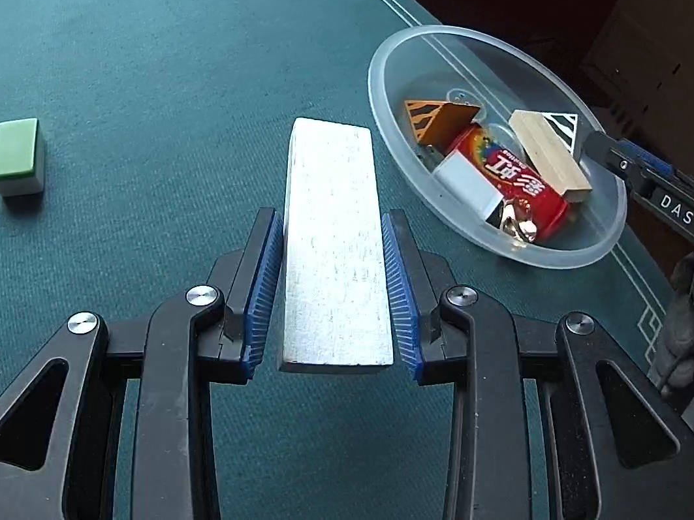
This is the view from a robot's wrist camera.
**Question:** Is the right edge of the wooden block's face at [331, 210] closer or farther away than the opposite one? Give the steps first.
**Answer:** Normal (right, down, forward): x=0.17, y=-0.39, z=-0.90
Result: farther away

